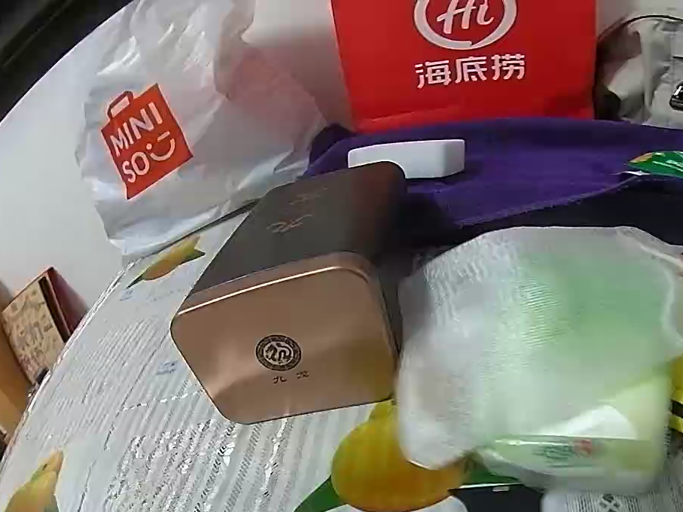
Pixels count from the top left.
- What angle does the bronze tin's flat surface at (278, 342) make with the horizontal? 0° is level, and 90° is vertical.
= 87 degrees
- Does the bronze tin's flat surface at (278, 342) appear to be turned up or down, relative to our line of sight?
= Down
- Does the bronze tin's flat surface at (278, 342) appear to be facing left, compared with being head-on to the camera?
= Yes
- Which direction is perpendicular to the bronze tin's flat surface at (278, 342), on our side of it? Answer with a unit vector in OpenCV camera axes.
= x=-0.16, y=0.44, z=-0.89
